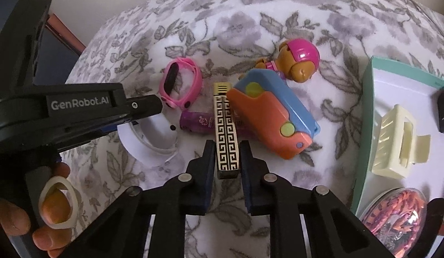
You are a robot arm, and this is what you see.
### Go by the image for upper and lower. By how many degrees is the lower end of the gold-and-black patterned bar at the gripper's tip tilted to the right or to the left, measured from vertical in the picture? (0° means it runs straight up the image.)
8 deg right

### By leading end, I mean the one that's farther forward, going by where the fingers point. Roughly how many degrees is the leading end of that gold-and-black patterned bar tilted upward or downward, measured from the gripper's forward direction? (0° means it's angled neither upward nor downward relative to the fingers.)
38 deg up

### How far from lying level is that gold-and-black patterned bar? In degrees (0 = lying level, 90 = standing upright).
7 deg

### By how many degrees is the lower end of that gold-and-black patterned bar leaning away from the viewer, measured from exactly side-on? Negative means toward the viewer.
-29

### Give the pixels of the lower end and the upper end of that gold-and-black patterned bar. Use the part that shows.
(232, 178) and (219, 82)

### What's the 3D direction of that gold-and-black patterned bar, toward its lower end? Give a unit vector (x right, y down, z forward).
x=0.11, y=0.88, z=-0.46

